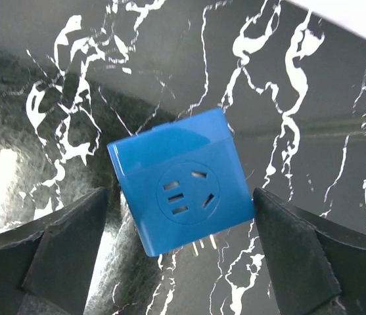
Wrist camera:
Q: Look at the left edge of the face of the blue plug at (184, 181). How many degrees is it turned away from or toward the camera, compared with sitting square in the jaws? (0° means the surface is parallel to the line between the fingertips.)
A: 6° toward
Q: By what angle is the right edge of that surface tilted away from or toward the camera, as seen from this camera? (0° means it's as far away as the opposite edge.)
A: 7° away
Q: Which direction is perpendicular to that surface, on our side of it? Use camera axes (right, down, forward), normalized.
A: (0.11, 0.03, -0.99)
